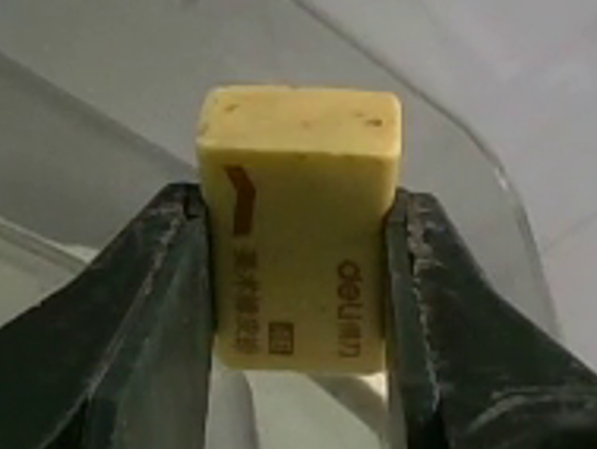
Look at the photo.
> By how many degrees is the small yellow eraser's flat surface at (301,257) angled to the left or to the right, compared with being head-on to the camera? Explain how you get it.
Normal (right, down, forward): x=-0.10, y=0.53, z=-0.84
Result: 7° left
